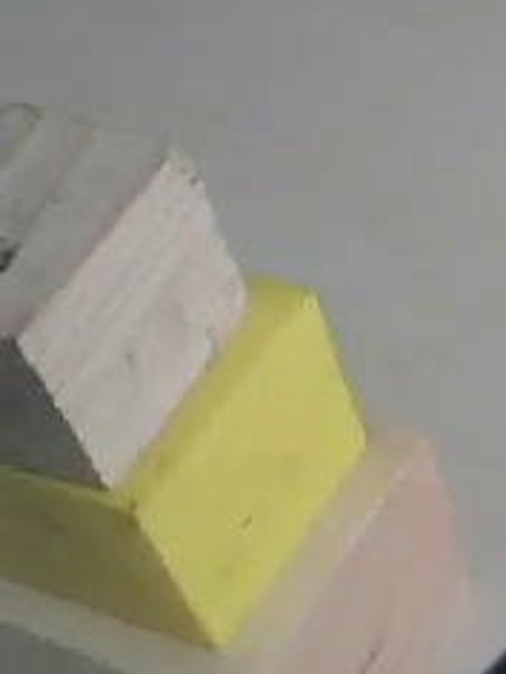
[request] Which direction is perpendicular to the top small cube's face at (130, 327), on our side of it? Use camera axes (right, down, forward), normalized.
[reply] (0.80, 0.34, -0.50)
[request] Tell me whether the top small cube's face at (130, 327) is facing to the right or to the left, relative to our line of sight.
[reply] Right.
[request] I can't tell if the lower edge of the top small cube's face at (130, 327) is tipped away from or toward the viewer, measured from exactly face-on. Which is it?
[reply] Away.
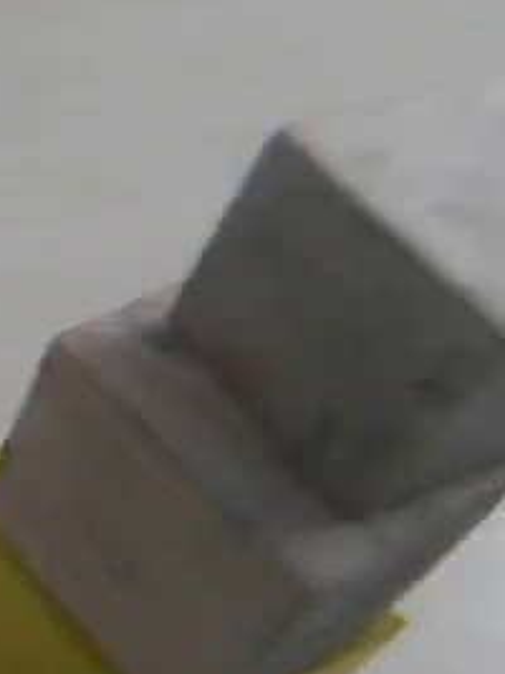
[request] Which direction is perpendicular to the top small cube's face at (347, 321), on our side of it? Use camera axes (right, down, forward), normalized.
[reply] (-0.66, 0.21, -0.72)
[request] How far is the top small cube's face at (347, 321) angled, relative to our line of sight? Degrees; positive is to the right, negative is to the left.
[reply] -39
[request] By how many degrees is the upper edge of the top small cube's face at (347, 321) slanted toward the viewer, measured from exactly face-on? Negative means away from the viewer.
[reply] 15
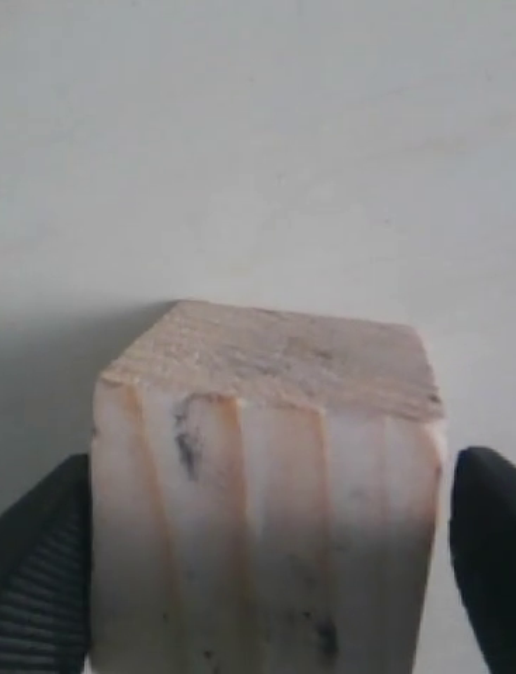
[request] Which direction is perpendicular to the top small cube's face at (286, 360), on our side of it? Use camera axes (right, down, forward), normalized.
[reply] (0.08, -0.95, -0.31)
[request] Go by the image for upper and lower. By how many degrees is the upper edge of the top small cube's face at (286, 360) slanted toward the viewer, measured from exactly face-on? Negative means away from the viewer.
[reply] -70
